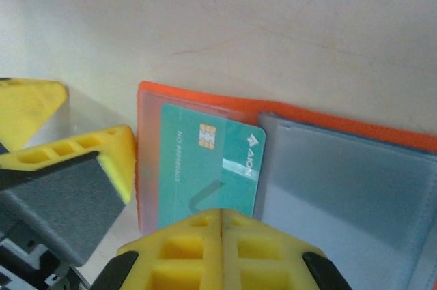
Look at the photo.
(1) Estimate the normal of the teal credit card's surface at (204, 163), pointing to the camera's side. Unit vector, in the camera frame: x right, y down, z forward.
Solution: x=-0.56, y=0.24, z=-0.79
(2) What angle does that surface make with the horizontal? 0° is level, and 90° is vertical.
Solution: 1 degree
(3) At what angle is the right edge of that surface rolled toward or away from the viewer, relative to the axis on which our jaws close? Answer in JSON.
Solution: {"direction": "toward", "degrees": 34}
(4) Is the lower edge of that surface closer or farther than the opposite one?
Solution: farther
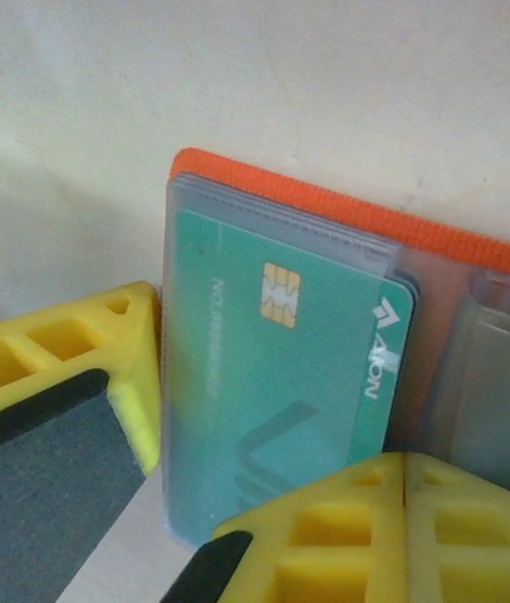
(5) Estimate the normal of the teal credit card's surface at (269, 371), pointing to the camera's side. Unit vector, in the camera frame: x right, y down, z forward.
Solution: x=-0.65, y=0.25, z=-0.72
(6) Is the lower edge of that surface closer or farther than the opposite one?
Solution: farther
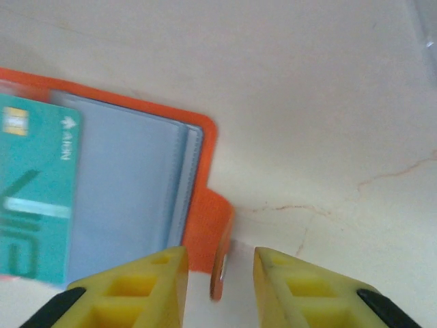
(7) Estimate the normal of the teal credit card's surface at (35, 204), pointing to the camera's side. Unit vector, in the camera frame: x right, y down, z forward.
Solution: x=-0.01, y=0.18, z=-0.98
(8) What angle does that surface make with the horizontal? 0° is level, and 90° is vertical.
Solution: 10 degrees
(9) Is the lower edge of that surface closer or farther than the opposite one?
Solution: farther
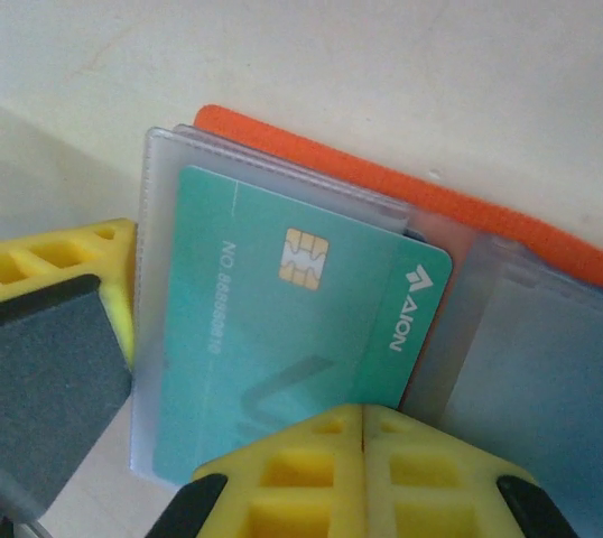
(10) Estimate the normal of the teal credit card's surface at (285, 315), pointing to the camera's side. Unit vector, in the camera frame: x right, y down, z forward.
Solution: x=-0.41, y=0.31, z=-0.86
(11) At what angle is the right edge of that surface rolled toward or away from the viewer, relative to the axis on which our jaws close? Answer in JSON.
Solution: {"direction": "toward", "degrees": 17}
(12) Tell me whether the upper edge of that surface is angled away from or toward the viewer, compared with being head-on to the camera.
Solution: toward
